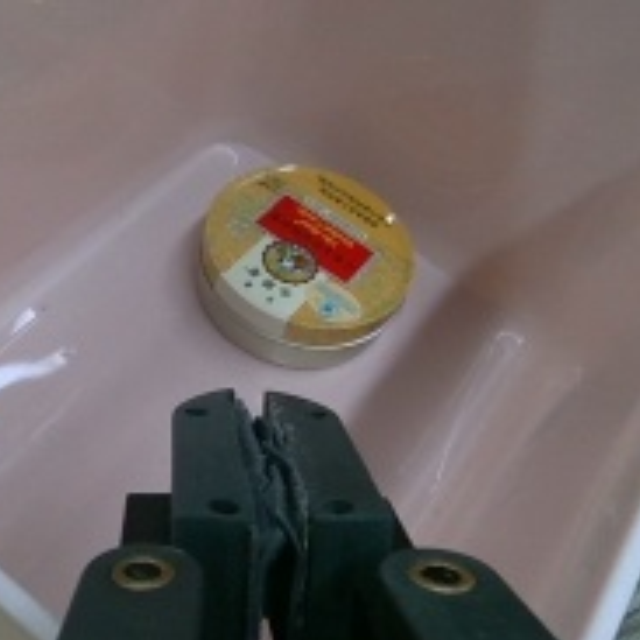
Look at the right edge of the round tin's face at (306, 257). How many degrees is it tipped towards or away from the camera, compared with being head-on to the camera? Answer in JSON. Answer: {"direction": "away", "degrees": 16}
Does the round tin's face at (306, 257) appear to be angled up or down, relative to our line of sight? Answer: up
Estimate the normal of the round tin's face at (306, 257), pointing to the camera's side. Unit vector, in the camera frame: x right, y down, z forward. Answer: (0.24, -0.55, -0.80)
